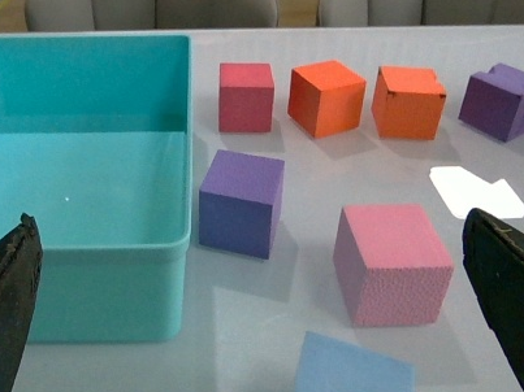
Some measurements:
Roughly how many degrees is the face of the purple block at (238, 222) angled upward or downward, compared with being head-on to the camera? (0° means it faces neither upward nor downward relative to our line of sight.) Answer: 44° down
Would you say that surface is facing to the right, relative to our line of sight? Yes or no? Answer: no
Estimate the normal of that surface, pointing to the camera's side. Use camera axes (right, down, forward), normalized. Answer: (-0.18, 0.65, -0.74)
